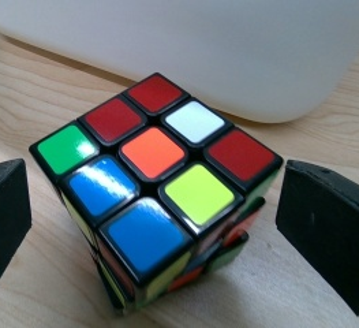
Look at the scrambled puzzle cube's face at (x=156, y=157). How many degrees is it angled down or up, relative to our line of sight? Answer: Up by 36 degrees.
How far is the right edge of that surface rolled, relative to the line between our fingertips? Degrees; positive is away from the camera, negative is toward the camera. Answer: -3
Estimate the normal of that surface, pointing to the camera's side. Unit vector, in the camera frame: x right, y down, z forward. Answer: (0.09, -0.56, -0.82)
